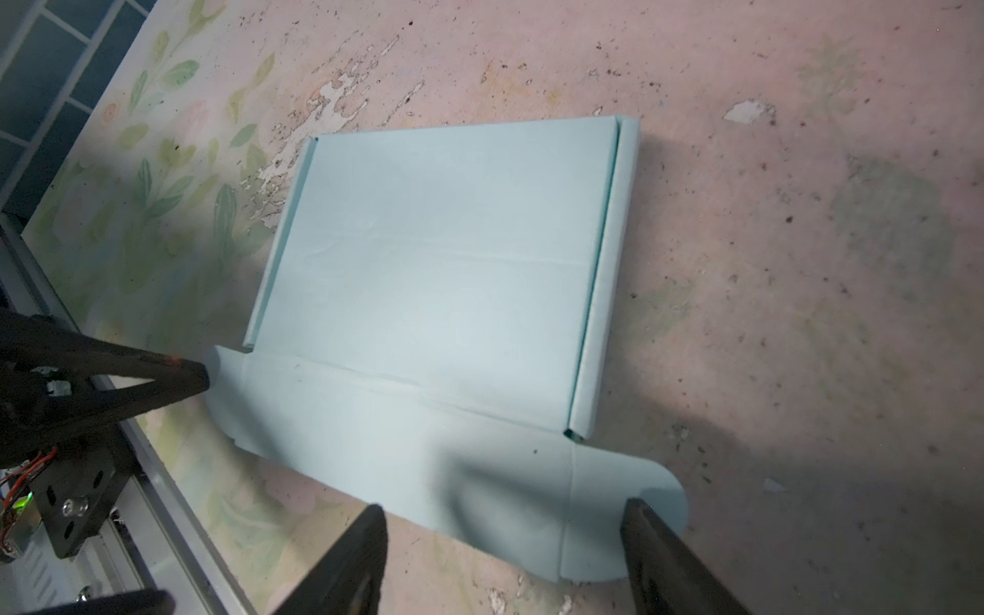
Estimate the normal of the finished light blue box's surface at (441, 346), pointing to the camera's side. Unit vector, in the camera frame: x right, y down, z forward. x=-0.34, y=-0.24, z=-0.91
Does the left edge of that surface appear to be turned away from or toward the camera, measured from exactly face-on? Away from the camera.
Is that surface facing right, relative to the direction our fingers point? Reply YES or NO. NO
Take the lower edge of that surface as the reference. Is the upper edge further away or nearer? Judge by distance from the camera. Further away.
